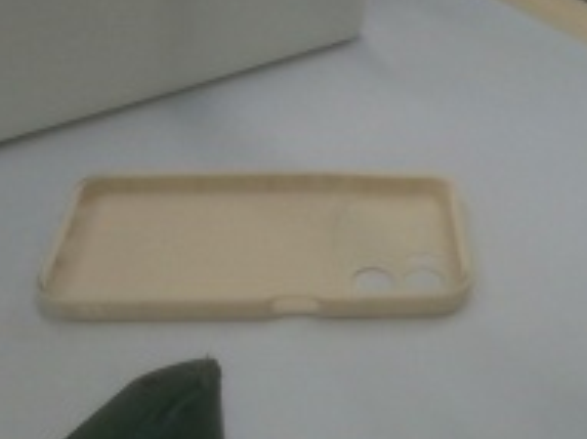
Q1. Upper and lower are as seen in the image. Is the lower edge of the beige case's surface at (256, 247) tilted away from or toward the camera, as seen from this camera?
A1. Toward.

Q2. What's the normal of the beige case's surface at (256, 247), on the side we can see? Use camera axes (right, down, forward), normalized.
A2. x=-0.06, y=-0.77, z=-0.63

